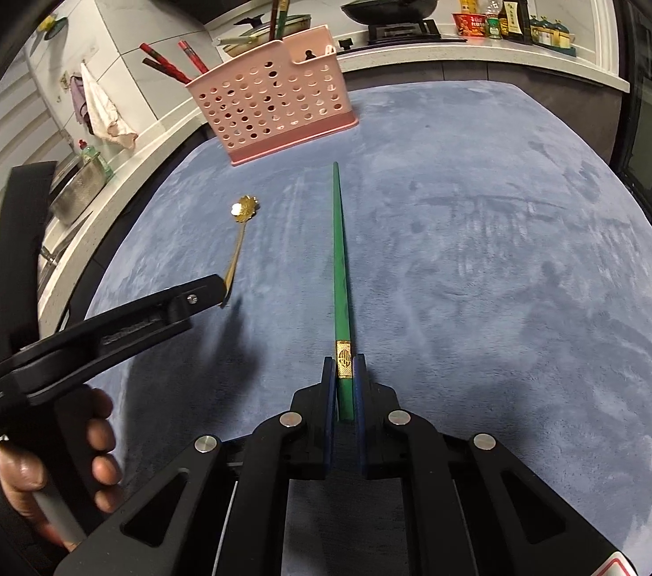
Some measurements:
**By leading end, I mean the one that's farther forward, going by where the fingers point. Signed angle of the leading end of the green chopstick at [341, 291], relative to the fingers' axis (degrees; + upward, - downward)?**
37

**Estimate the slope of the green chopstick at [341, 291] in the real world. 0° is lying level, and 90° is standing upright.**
5°.

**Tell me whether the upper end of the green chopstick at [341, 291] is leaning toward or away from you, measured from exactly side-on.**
Away.

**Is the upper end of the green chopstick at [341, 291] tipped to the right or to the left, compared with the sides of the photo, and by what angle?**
2° left.

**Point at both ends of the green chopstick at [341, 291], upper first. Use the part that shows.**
[335, 162] and [347, 421]

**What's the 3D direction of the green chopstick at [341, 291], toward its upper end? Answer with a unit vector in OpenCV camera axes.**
x=0.00, y=-0.77, z=0.64

